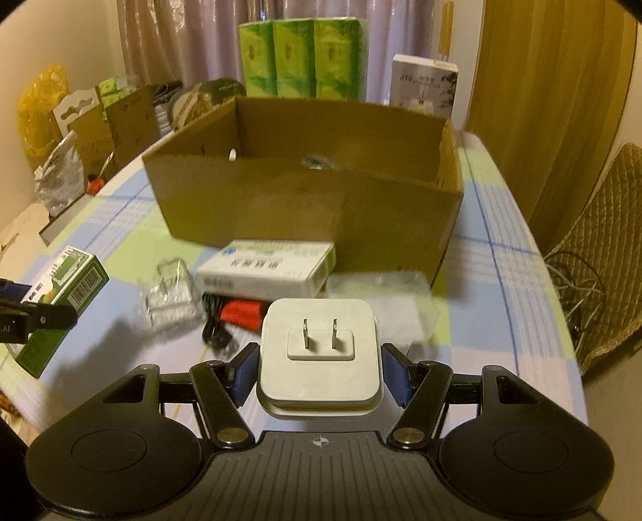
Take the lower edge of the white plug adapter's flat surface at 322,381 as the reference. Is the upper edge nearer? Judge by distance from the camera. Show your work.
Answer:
Normal (right, down, forward): [-0.01, -0.67, -0.74]
Result: nope
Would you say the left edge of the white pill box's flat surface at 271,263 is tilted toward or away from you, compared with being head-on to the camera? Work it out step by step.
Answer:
Normal (right, down, forward): [-0.11, -0.88, -0.46]
Result: away
